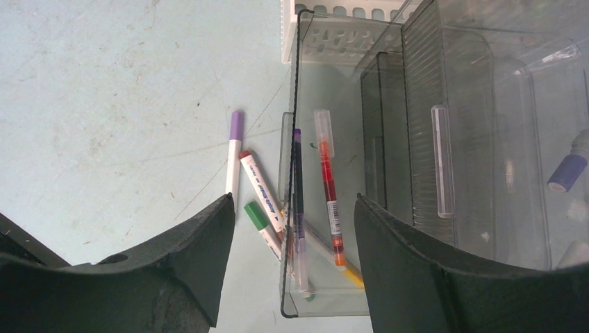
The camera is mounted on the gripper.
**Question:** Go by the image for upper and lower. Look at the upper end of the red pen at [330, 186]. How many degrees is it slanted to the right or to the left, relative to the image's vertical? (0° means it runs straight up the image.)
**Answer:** 7 degrees to the left

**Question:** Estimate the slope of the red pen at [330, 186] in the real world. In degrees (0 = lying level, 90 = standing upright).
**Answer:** 1 degree

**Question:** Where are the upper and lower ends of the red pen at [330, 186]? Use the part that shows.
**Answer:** [320, 109] and [339, 266]

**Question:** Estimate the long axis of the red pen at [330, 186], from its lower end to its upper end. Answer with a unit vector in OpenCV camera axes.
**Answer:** (-0.11, -0.99, 0.09)

